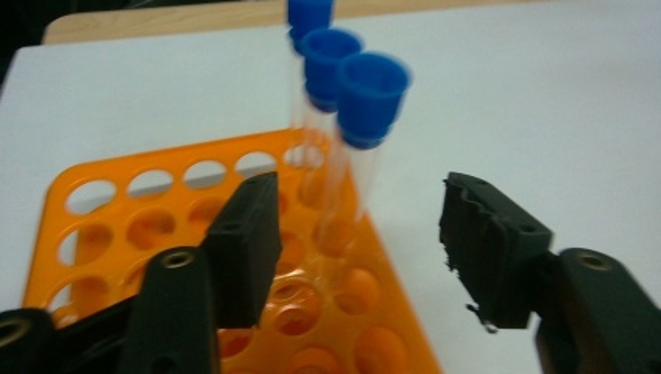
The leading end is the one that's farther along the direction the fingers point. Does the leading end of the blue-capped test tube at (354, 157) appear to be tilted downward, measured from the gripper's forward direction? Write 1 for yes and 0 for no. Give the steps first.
Ends: lower (330, 255); upper (378, 53)
Axis, upper to lower (right, down, forward): (-0.10, 0.58, 0.81)
Fingers: (0.00, -0.30, 0.95)
Result: 1
